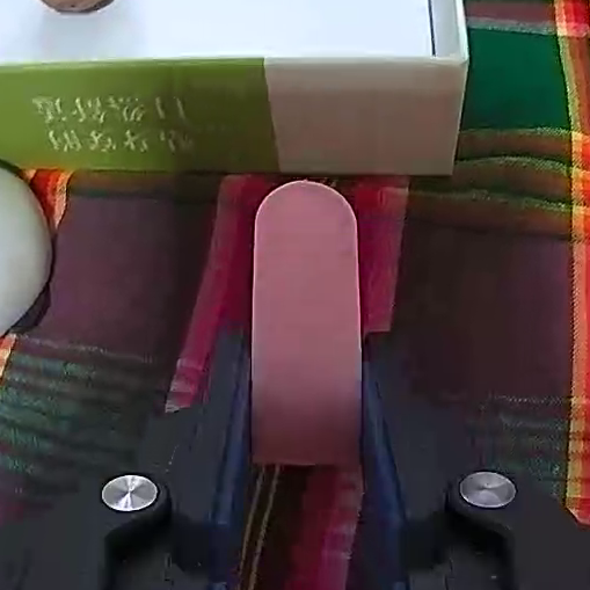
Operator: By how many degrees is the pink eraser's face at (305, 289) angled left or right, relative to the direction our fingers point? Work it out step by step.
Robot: Normal (right, down, forward): x=0.00, y=-0.33, z=-0.94
Fingers: x=0.00, y=-0.41, z=0.91
Result: 0°
